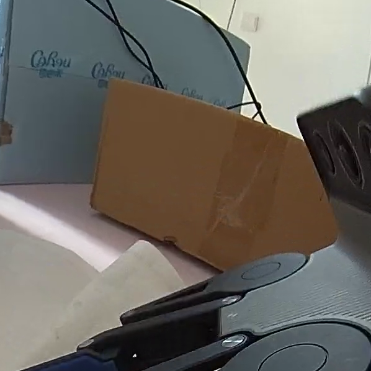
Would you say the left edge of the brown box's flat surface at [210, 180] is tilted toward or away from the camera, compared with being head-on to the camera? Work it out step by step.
Normal (right, down, forward): (-0.41, 0.09, -0.91)
Result: Away from the camera
